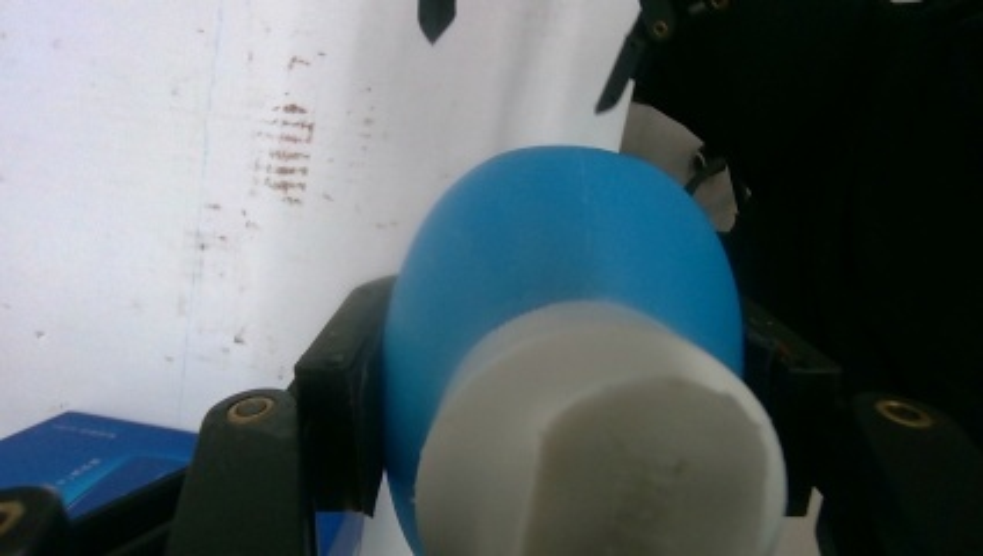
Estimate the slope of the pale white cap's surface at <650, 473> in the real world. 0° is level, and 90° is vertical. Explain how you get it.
Normal (right, down, forward): (0.09, 0.07, -0.99)
Up: (0.01, 0.14, -0.99)
Result: 6 deg
